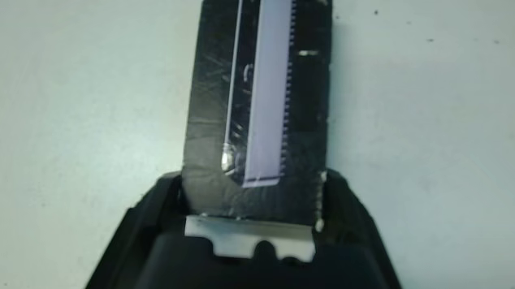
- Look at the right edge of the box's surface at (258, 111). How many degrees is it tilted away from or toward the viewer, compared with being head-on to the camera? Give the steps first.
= Normal (right, down, forward): [-0.04, -0.34, -0.94]
Result: 3° toward the viewer
